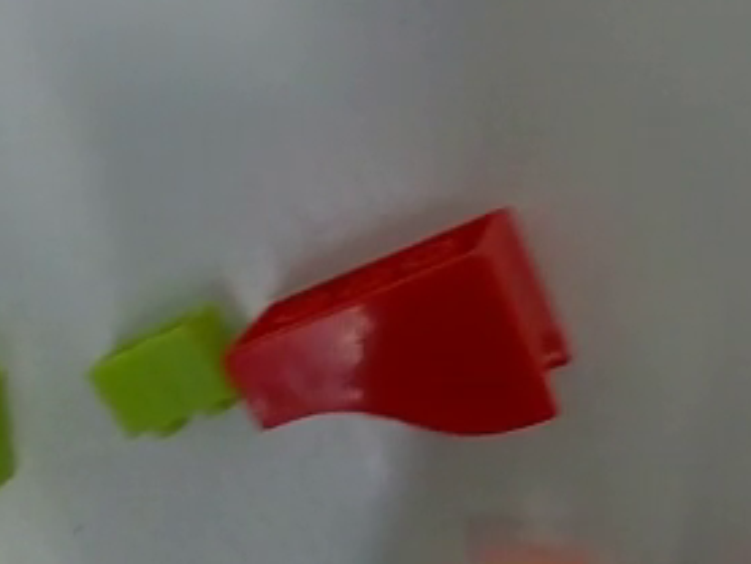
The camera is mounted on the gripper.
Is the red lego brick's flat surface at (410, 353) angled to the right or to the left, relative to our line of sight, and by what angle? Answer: Left by 14 degrees
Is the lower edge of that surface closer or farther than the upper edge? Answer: Farther
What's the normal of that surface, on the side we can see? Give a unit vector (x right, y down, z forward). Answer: (-0.25, 0.27, -0.93)
